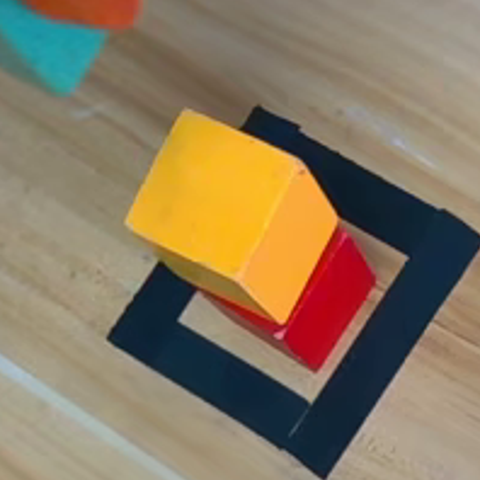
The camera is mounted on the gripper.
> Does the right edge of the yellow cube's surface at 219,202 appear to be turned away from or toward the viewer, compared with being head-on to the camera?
toward the viewer
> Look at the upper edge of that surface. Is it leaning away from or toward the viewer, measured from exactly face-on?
away from the viewer
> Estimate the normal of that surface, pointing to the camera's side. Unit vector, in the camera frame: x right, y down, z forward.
(-0.37, -0.38, -0.85)
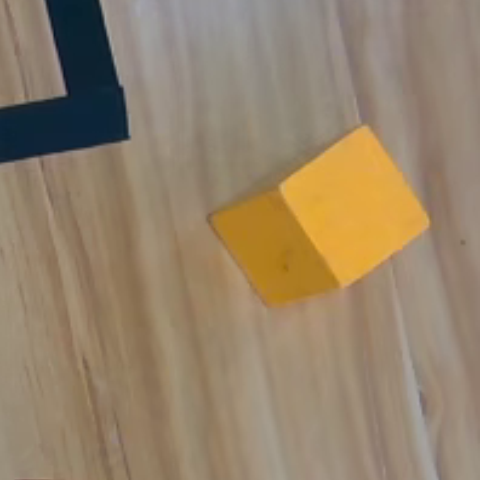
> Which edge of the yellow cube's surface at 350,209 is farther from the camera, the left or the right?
the right edge
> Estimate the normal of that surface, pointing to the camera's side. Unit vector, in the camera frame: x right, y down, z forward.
(0.53, -0.21, -0.82)
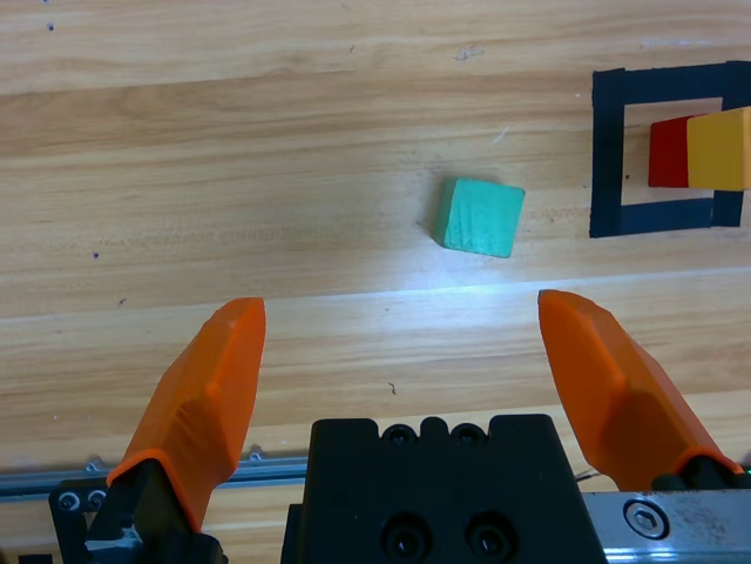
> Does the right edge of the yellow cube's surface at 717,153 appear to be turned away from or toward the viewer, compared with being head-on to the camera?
toward the viewer
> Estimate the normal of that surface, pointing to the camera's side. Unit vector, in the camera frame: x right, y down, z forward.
(-0.99, 0.17, 0.01)
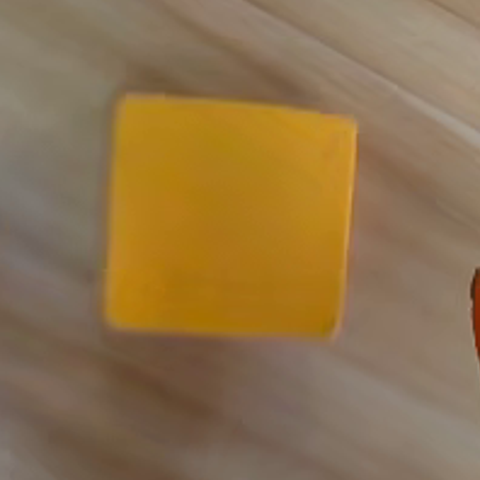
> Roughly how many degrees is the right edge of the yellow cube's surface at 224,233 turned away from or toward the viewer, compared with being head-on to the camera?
9 deg away from the viewer
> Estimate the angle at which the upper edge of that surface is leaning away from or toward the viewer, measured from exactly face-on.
5 deg toward the viewer
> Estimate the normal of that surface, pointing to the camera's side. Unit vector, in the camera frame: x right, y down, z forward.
(0.18, 0.10, -0.98)
